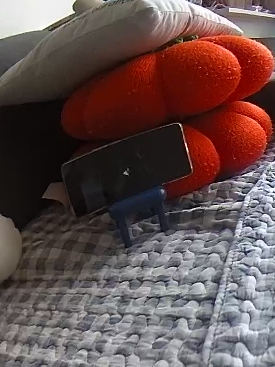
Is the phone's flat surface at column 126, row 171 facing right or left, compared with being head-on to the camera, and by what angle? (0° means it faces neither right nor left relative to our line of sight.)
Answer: right by 3 deg
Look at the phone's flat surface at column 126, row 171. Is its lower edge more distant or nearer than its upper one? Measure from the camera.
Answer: nearer
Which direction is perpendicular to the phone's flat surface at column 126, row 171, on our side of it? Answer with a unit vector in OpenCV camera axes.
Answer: (0.08, -0.15, -0.98)
